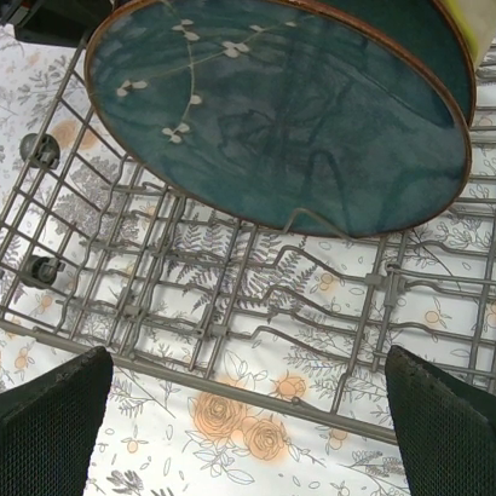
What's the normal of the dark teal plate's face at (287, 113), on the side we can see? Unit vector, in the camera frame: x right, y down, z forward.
x=-0.28, y=0.90, z=-0.34
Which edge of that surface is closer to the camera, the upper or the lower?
The upper edge
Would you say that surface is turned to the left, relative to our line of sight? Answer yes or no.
Yes
